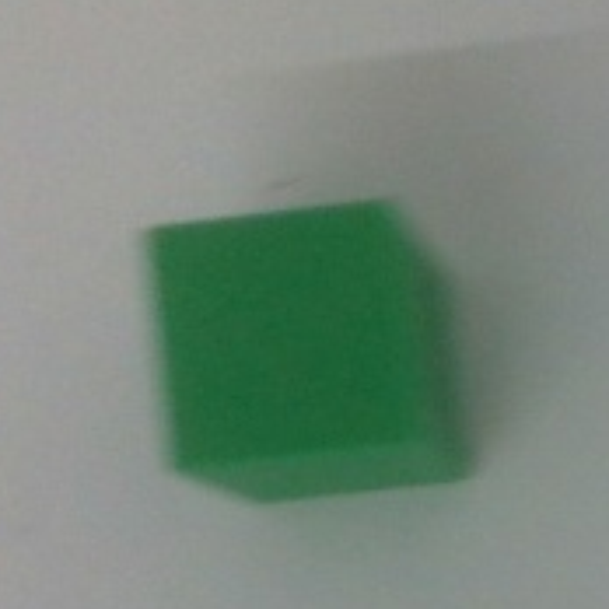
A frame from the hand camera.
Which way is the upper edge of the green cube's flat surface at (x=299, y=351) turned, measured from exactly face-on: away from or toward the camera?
Away from the camera.
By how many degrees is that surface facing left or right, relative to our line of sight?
Left by 15 degrees.
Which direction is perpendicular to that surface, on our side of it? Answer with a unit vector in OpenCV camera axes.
(-0.25, -0.17, -0.95)
